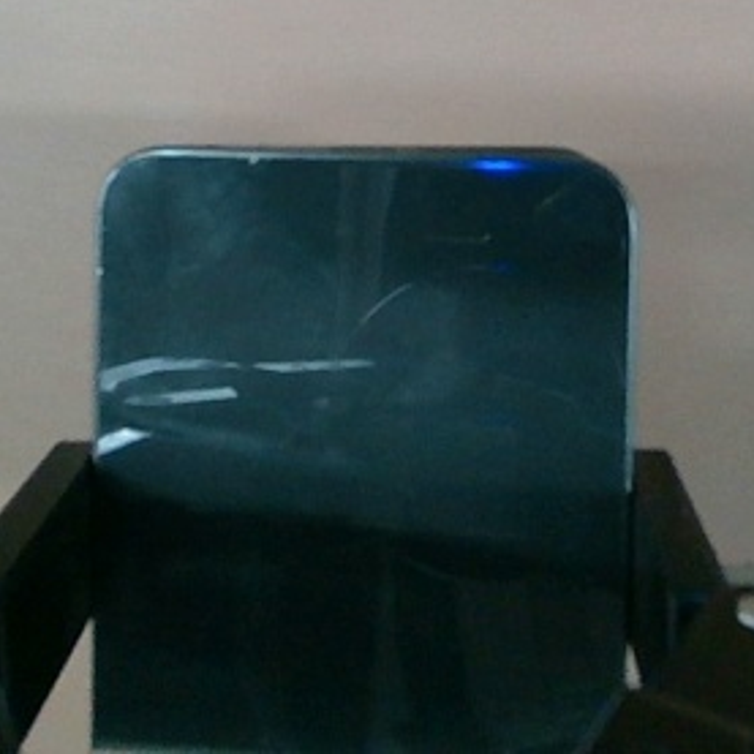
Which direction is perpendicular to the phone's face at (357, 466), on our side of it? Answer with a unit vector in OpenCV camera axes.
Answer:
x=-0.09, y=0.22, z=-0.97
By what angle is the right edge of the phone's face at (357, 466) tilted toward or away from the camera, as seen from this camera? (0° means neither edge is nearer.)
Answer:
6° toward the camera
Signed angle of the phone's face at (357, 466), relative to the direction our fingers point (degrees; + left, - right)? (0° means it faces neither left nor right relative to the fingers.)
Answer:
2
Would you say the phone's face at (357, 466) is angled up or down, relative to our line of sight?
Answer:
down
